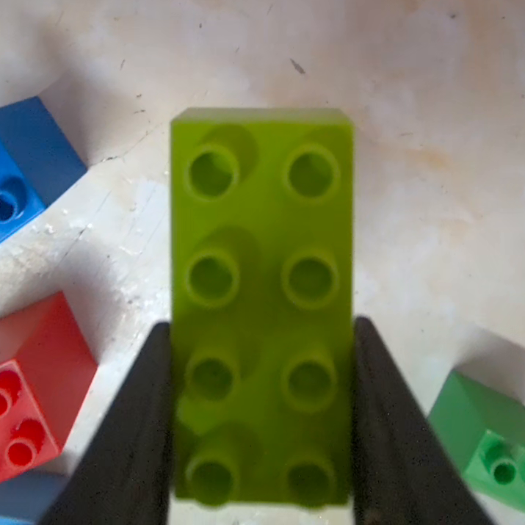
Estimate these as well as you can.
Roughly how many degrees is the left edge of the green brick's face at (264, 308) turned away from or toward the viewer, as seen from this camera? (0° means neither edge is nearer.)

0 degrees

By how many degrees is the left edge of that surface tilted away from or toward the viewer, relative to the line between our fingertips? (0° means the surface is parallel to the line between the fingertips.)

away by 2 degrees

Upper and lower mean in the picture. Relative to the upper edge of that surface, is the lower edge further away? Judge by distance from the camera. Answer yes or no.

yes

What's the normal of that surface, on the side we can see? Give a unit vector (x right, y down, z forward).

[0.00, 0.38, -0.92]

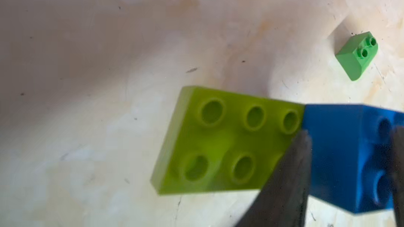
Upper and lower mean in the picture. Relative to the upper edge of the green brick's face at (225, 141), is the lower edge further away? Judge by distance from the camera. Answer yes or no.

yes

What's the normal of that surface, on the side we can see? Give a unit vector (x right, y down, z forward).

[0.26, 0.15, -0.96]

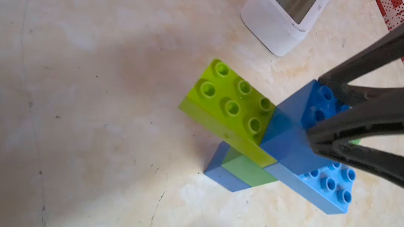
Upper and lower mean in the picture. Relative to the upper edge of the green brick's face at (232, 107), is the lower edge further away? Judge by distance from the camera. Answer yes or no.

no

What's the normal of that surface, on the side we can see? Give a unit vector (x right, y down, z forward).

[0.16, -0.24, -0.96]

